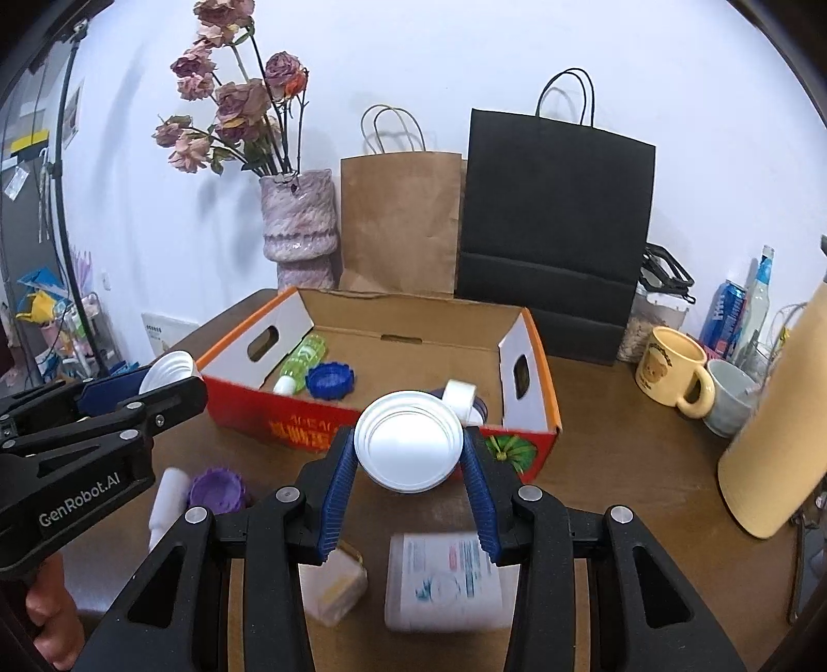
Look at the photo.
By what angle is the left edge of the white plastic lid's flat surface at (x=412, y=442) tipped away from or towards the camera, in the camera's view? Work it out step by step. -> Normal (right, down, forward): x=-0.02, y=-0.68, z=-0.74
Result: away by 1 deg
